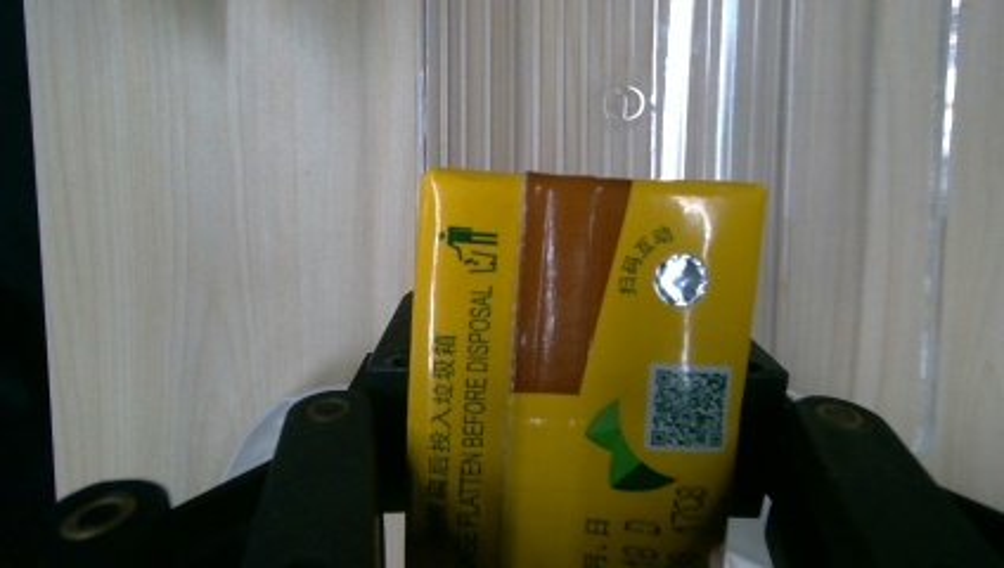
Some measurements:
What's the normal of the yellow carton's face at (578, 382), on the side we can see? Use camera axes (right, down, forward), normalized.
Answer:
(-0.02, 0.11, -0.99)
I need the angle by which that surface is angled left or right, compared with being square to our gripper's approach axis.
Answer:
left by 2 degrees
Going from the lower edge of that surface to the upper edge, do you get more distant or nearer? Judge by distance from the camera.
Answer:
nearer
